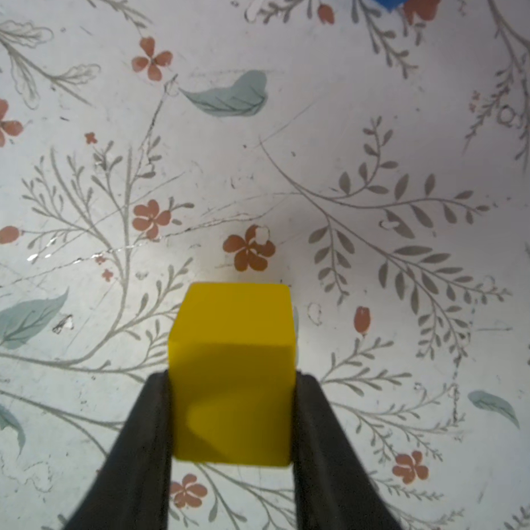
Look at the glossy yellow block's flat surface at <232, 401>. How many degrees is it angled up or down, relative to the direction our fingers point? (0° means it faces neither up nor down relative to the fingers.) 20° up
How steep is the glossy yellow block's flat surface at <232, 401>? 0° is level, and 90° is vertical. 4°
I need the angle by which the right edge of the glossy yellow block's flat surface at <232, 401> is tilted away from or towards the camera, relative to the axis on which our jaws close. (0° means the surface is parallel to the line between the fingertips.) 3° towards the camera
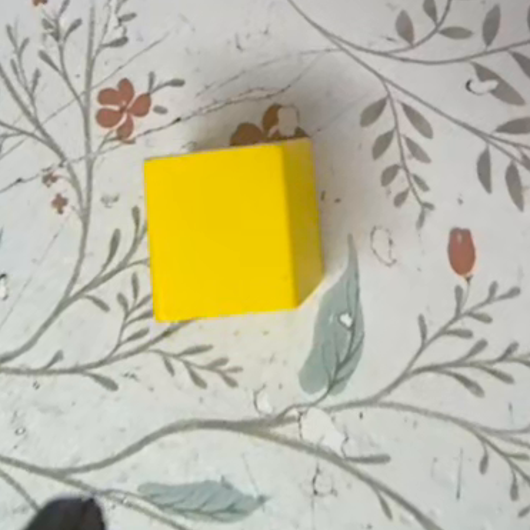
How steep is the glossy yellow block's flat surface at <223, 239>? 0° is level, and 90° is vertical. 1°
